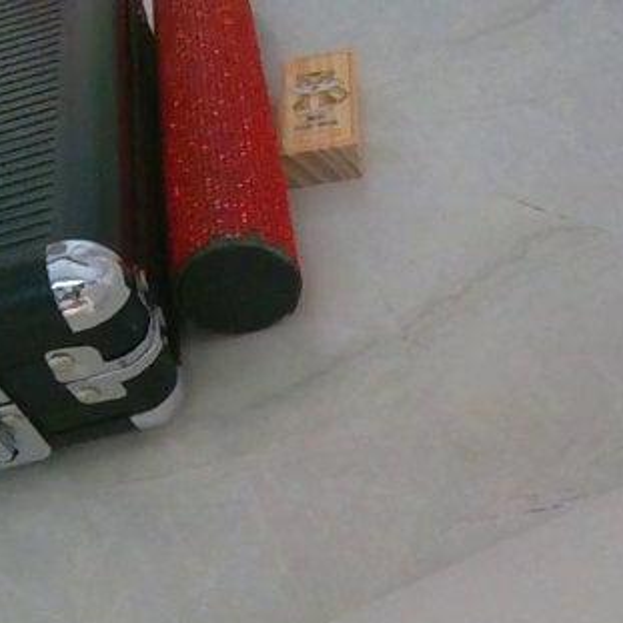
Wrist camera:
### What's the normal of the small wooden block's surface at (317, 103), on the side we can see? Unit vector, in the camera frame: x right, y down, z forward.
(-0.18, -0.68, -0.71)

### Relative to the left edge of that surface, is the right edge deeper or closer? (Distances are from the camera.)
closer

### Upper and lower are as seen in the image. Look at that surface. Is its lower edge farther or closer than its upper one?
closer

